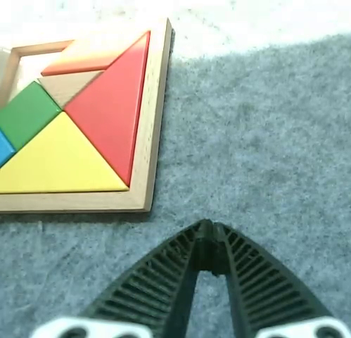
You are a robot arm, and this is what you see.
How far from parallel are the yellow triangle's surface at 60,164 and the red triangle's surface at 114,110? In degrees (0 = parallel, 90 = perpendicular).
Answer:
0 degrees.
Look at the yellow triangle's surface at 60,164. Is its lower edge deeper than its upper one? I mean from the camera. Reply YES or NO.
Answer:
NO
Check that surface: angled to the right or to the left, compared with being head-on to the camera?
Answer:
Left.
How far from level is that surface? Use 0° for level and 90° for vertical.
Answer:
1 degree.
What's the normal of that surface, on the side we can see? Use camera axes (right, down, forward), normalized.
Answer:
x=-0.36, y=-0.30, z=-0.88
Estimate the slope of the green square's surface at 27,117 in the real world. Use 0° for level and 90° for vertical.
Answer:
0 degrees.
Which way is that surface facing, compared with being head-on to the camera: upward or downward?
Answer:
Up.
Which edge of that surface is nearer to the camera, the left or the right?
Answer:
Right.
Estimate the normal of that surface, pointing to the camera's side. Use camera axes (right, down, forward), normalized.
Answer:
x=-0.36, y=-0.30, z=-0.88
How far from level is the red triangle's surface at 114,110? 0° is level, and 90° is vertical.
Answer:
0 degrees.
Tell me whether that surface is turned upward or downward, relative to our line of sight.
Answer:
Up.
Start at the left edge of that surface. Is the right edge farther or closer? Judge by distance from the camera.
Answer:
Closer.
